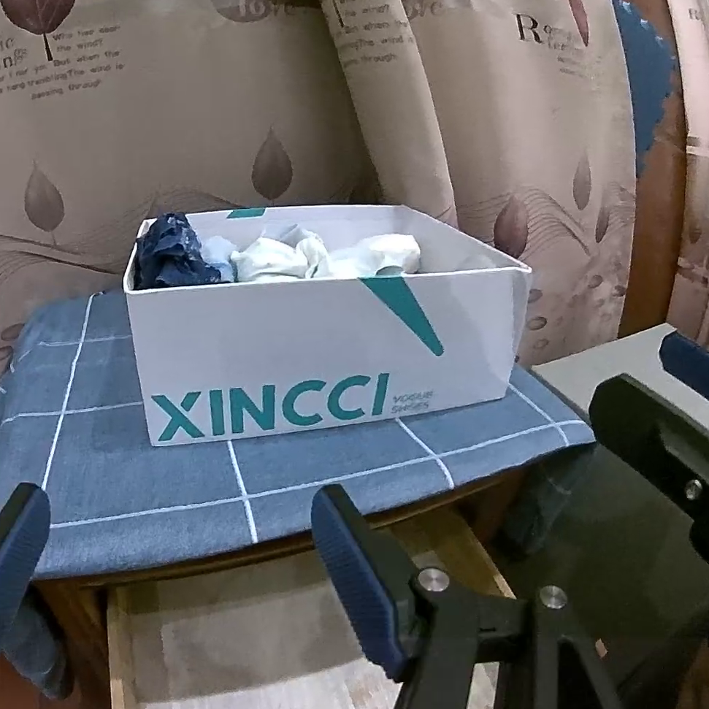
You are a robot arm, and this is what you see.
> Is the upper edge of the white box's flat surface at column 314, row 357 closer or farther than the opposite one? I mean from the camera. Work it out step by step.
Normal (right, down, forward): x=0.34, y=0.52, z=-0.79
Result: closer
